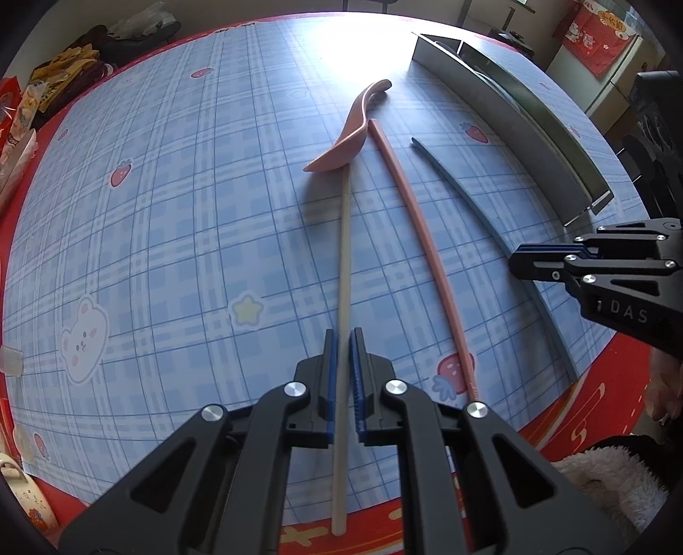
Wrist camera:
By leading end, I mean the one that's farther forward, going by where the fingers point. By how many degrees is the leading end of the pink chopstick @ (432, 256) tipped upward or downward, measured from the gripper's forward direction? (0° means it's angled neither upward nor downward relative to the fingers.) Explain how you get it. Ends: upper (370, 118); lower (474, 400)
Axis, lower to upper (right, down, forward): [-0.24, -0.93, 0.28]
Fingers: [-0.01, -0.28, 0.96]
Result: upward by 57°
